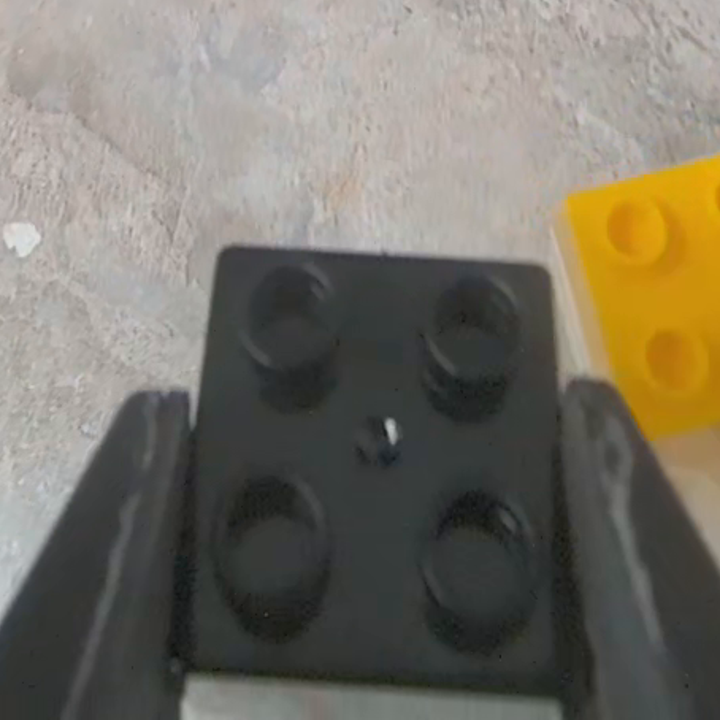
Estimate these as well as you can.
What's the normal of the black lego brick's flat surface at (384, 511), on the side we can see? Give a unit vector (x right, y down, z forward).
(0.00, -0.22, -0.98)
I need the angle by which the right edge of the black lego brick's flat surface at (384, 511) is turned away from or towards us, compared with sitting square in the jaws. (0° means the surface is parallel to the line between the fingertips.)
0 deg
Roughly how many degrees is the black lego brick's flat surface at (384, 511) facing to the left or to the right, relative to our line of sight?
Right by 1 deg
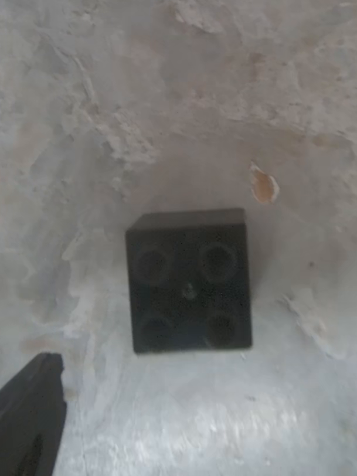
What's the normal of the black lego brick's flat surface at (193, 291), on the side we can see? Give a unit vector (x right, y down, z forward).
(-0.12, 0.28, -0.95)
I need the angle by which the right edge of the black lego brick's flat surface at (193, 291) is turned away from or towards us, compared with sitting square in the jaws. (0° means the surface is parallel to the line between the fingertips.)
0 deg
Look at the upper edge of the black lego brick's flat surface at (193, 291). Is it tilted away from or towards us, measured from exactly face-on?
Towards
